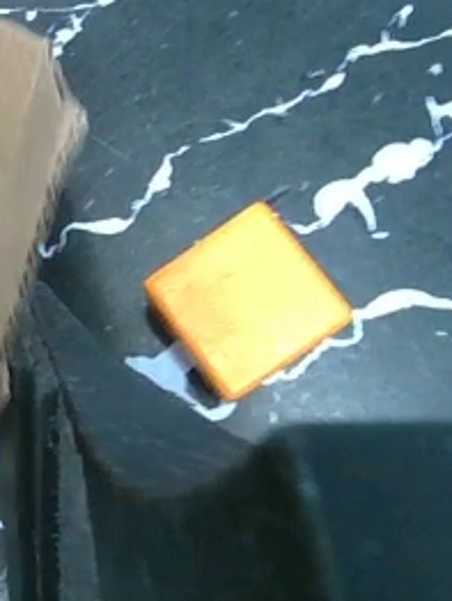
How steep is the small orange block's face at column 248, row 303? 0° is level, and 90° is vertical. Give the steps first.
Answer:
Normal (right, down, forward): x=0.05, y=-0.12, z=-0.99
Up: x=0.04, y=-0.13, z=-0.99
Result: 1 degree
